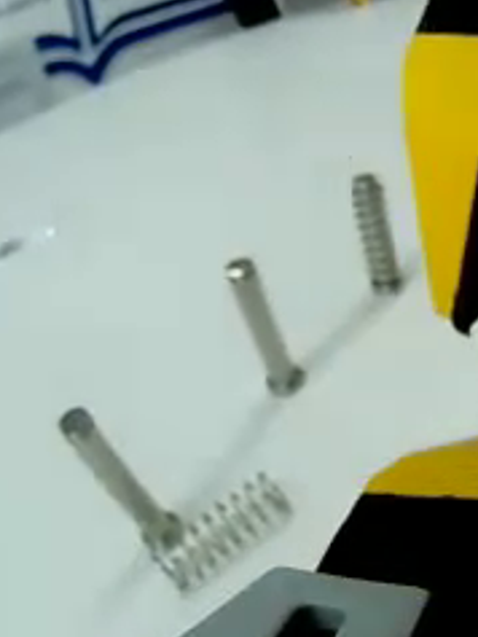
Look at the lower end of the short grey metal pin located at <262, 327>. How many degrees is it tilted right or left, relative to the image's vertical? Right by 22°.
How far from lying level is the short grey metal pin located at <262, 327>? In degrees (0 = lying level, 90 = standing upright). 90°.
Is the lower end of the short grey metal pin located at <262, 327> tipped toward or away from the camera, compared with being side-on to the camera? Away from the camera.
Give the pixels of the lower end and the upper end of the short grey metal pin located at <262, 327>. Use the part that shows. <291, 393> and <237, 259>
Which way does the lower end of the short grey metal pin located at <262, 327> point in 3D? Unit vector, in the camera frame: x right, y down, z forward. x=0.32, y=0.77, z=0.55
